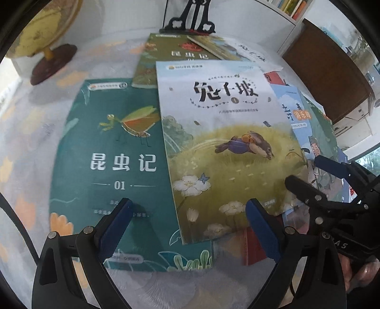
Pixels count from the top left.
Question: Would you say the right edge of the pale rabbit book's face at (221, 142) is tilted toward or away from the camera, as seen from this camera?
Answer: Away from the camera

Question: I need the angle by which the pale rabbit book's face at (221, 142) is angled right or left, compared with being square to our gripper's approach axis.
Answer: Right by 3 degrees

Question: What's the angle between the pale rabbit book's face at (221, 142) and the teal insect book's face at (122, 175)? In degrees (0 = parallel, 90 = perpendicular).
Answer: 9 degrees

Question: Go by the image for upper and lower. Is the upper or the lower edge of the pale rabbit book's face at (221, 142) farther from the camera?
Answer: The upper edge

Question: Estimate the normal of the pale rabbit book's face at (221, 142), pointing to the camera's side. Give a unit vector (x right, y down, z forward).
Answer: [0.07, -0.32, -0.95]

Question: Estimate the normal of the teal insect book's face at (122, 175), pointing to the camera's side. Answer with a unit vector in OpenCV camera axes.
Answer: [0.21, -0.36, -0.91]

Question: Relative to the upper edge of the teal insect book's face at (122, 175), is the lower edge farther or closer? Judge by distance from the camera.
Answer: Closer

